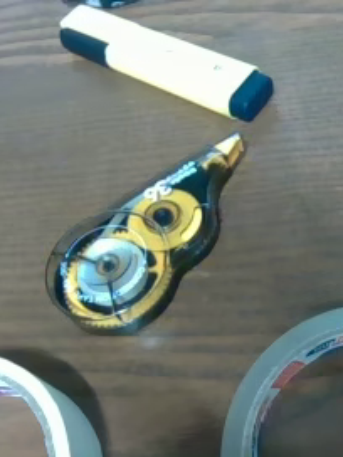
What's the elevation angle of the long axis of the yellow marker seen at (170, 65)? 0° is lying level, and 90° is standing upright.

0°

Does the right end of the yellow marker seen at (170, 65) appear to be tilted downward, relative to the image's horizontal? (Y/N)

Y

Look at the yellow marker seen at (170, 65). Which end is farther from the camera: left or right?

the left end

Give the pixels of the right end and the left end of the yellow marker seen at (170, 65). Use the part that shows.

(269, 102) and (61, 24)

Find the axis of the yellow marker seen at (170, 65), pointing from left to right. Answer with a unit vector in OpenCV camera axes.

[0.75, 0.38, -0.55]

